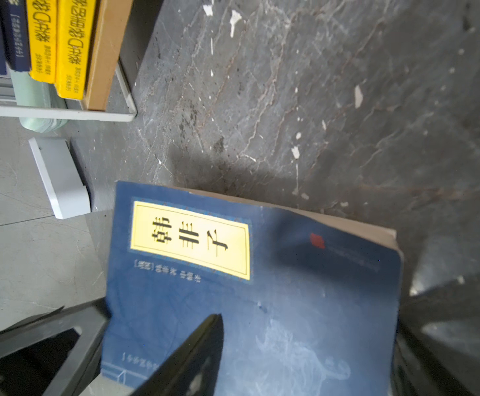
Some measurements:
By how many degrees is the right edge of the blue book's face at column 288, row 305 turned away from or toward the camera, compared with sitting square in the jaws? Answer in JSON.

{"direction": "toward", "degrees": 29}

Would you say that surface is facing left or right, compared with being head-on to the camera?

left

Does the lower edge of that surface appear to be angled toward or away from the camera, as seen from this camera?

away

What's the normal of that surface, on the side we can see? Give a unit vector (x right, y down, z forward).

x=-0.70, y=0.12, z=-0.71

